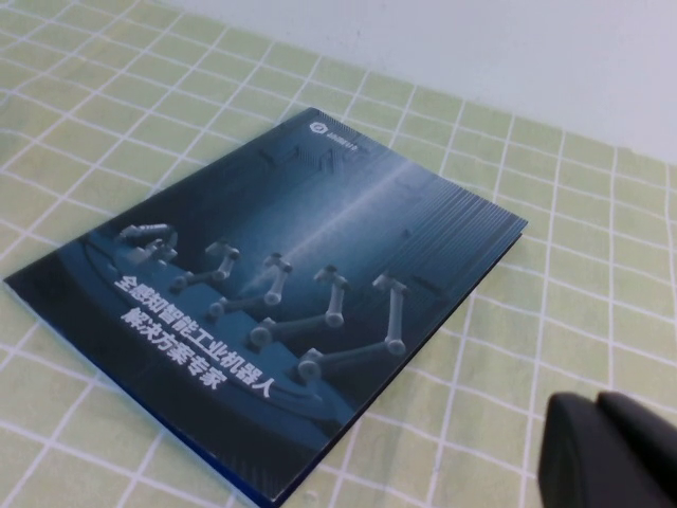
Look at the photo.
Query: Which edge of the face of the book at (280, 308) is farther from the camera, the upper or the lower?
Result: upper
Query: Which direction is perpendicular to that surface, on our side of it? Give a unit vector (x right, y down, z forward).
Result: [0.18, -0.68, -0.71]
